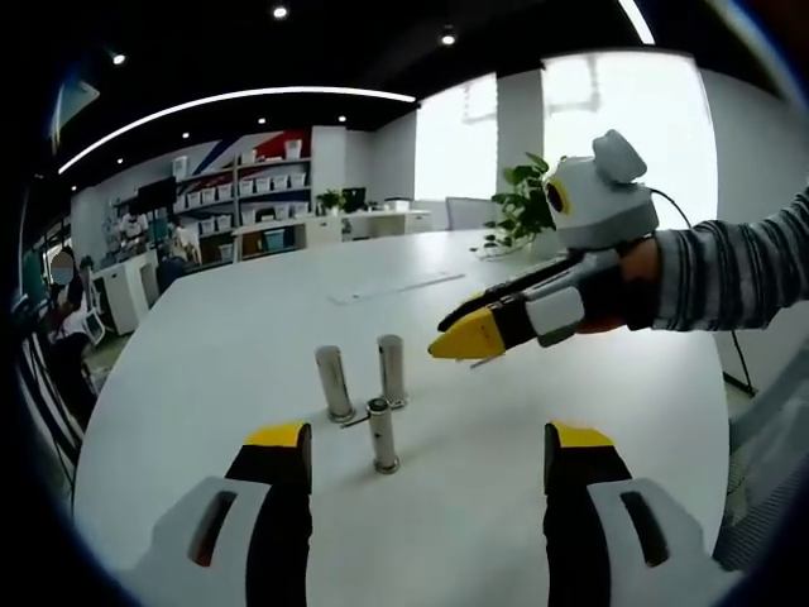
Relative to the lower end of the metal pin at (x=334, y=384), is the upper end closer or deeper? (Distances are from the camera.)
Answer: Closer.
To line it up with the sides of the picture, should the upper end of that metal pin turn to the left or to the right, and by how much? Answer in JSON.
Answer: {"turn": "right", "degrees": 13}
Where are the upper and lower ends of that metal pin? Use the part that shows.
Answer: (x=326, y=346) and (x=343, y=422)
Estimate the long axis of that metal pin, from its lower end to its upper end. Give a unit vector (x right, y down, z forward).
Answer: (-0.04, -0.94, -0.35)
